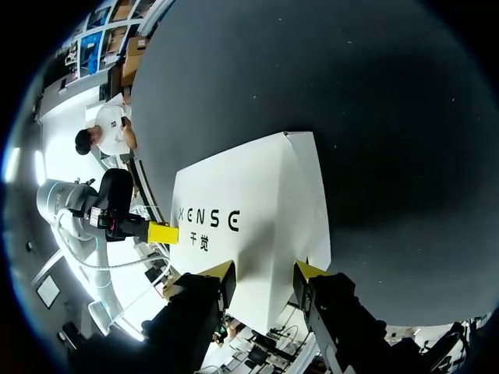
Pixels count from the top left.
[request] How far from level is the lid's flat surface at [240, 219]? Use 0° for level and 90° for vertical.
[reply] 29 deg
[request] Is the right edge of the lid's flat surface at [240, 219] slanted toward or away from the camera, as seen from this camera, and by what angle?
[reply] 50 deg toward
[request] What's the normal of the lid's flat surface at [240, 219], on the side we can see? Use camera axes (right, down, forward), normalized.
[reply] x=-0.73, y=-0.13, z=-0.68
